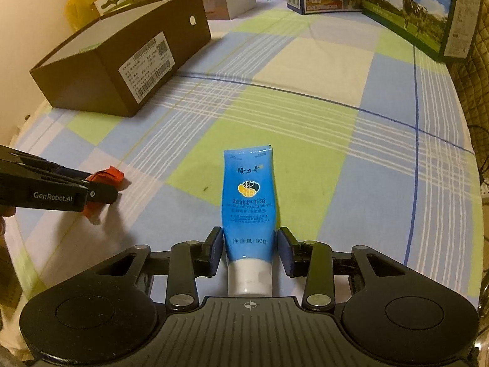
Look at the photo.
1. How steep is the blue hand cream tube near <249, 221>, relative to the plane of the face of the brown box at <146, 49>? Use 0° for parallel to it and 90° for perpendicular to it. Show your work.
Ends: upper <249, 145>; lower <249, 296>
Axis, lower to upper (right, down, forward): x=0.02, y=-0.78, z=0.63
Other normal: x=0.91, y=0.25, z=-0.32
Result: 22 degrees
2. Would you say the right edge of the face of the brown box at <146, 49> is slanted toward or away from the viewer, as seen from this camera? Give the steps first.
Normal (right, down, forward): x=0.91, y=0.25, z=-0.32
Result: Away
